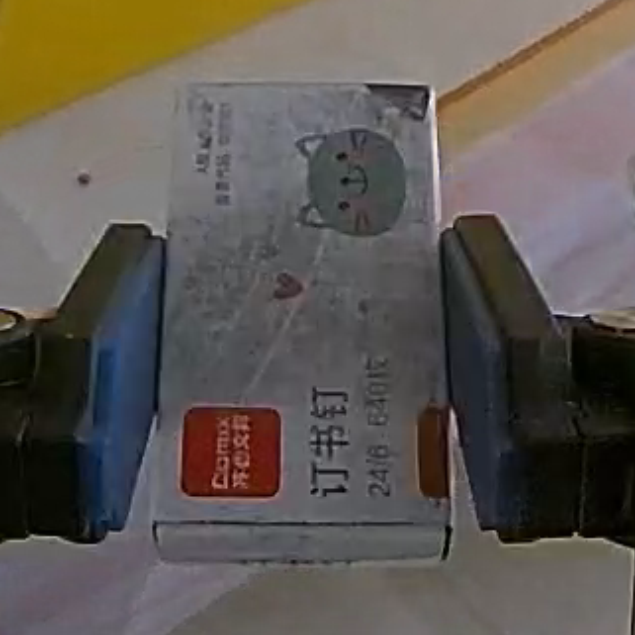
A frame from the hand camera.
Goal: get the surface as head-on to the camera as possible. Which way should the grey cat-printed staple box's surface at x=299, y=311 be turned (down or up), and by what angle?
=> Turn it down by 26°
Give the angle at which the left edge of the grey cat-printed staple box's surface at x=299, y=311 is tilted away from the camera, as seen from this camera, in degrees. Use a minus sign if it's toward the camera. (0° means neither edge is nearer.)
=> -1
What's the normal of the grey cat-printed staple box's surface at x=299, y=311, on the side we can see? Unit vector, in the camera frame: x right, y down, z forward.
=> x=0.02, y=-0.44, z=-0.90
